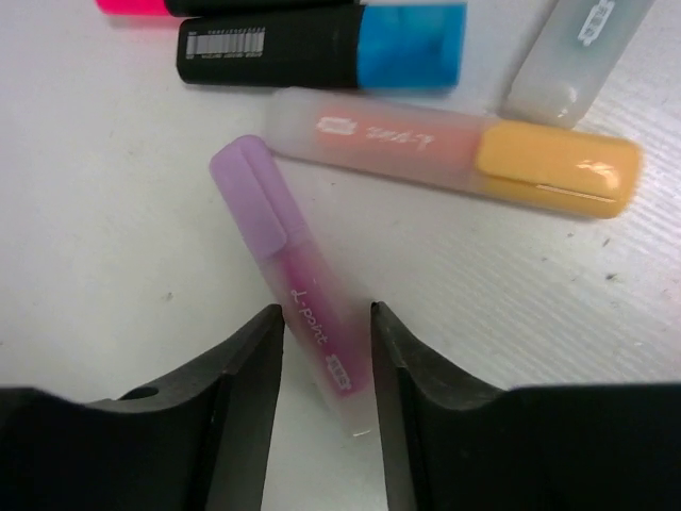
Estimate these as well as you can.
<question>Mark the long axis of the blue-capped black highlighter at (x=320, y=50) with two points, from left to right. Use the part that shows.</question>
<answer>(x=174, y=53) and (x=463, y=47)</answer>
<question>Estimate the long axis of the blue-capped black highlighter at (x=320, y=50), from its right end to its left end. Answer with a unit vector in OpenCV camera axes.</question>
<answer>(-0.94, -0.13, 0.31)</answer>
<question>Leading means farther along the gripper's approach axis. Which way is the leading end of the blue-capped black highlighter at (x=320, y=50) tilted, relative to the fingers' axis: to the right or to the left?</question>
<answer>To the left.</answer>
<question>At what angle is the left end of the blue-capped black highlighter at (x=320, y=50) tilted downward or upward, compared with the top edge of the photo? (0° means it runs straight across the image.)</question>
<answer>Downward by 1°.</answer>
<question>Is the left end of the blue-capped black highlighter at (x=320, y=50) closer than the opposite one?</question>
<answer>No.</answer>
